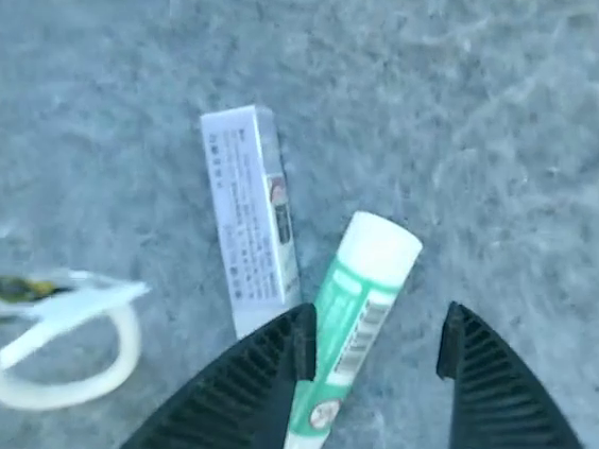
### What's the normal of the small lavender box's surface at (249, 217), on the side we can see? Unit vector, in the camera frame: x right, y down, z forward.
(-0.27, 0.12, -0.96)

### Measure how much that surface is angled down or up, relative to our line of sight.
down by 6°

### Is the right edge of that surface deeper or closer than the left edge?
closer

